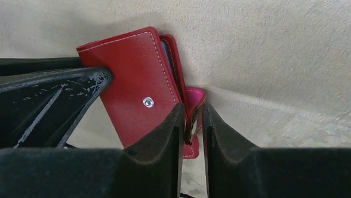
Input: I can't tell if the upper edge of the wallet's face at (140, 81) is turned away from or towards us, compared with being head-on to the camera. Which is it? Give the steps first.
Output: Normal (right, down, forward): x=-0.39, y=0.49, z=-0.78
Result: Towards.
